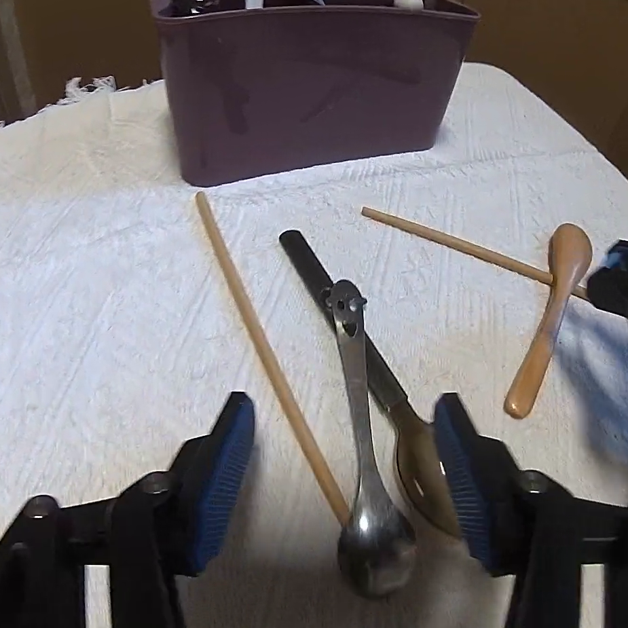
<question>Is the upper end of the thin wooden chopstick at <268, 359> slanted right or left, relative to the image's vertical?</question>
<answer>left</answer>
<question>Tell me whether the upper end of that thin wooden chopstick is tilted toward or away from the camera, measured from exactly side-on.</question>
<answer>away</answer>
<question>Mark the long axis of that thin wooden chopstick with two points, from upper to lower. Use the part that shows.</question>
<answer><199, 192> and <349, 521></answer>
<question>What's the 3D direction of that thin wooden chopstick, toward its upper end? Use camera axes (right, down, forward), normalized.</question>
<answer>[-0.42, -0.78, 0.46]</answer>
